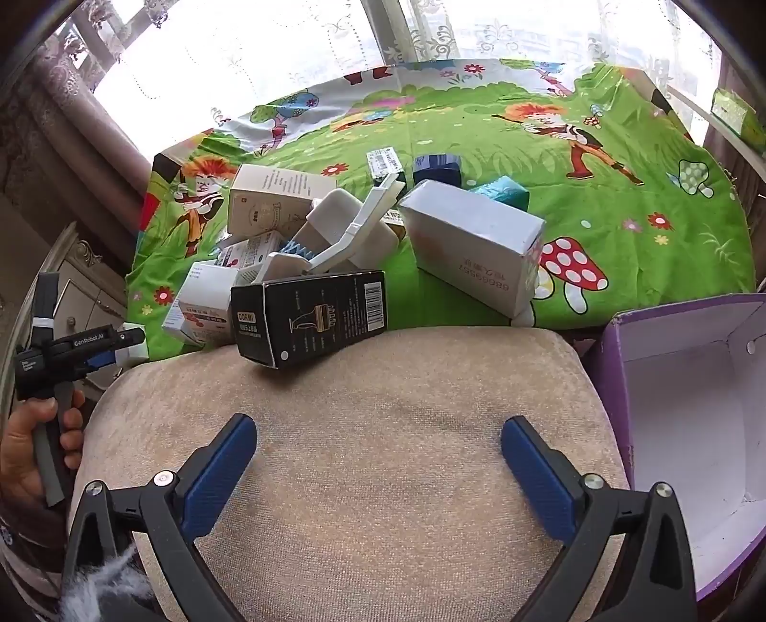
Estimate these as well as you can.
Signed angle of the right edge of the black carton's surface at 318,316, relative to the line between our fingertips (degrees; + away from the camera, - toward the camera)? 49
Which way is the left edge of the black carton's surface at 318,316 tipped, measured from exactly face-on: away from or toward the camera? toward the camera
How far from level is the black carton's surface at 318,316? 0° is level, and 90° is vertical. 72°
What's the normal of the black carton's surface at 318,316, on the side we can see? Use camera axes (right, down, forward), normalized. (0.77, 0.02, -0.64)
